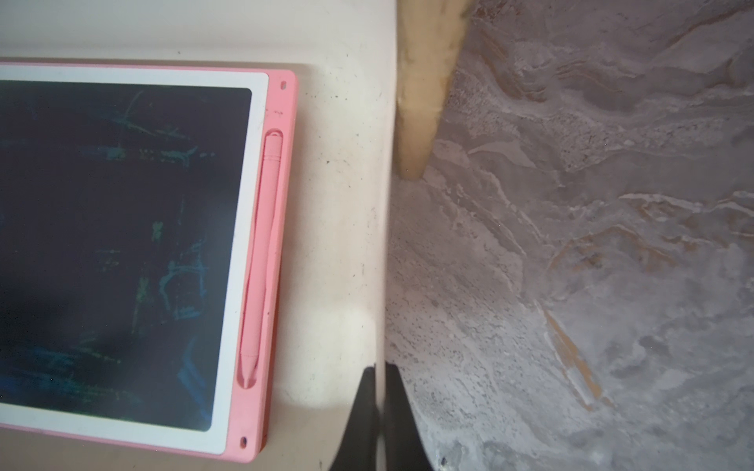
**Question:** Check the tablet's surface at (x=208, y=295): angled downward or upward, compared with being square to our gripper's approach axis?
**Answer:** Upward

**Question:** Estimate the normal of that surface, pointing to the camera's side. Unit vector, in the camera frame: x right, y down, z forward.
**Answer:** (-0.07, -0.13, -0.99)

